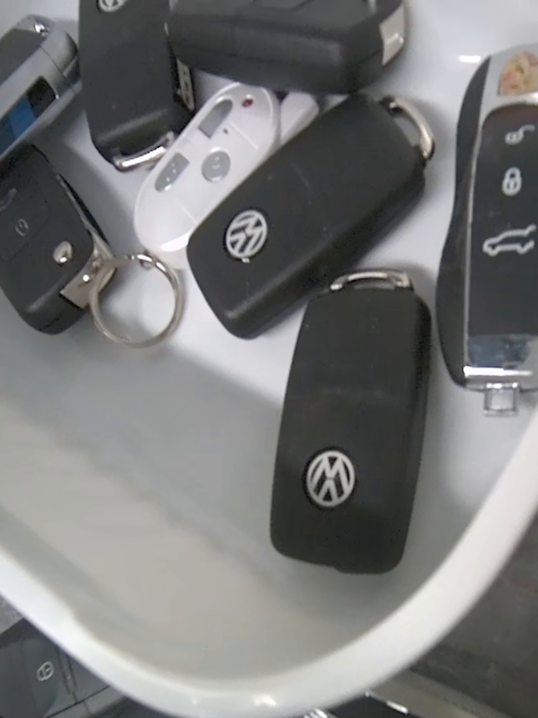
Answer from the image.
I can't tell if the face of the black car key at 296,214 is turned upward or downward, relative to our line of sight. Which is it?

upward

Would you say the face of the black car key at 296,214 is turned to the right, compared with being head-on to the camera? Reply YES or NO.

NO

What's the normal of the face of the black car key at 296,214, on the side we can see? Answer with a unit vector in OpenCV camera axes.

(-0.45, -0.35, -0.82)

